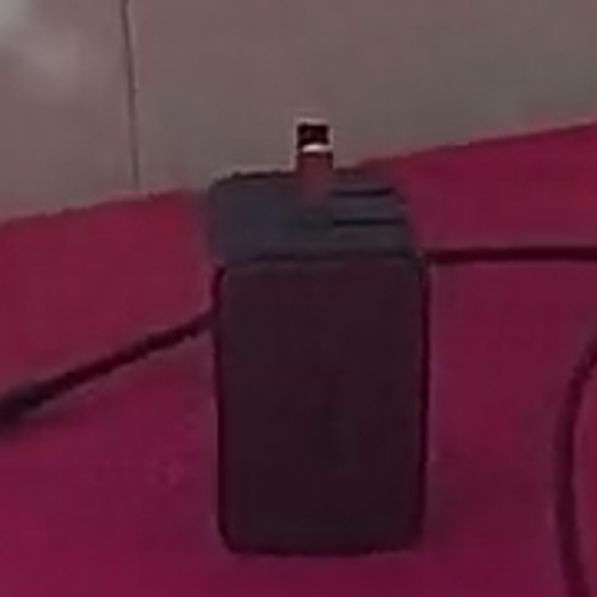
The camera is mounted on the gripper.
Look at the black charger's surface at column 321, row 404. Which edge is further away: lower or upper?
the lower edge
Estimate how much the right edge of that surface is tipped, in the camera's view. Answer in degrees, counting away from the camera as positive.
5
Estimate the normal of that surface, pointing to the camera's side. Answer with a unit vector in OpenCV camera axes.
x=0.08, y=0.44, z=-0.89
